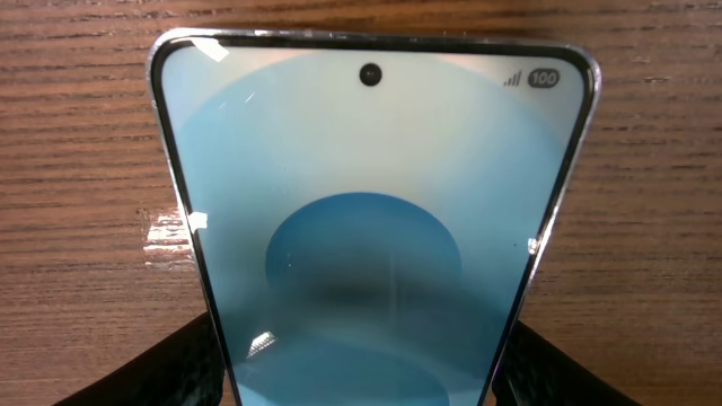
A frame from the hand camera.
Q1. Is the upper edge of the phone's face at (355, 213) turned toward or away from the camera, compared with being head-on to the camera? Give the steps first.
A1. Normal (right, down, forward): (-0.03, 0.50, -0.87)
Result: toward the camera

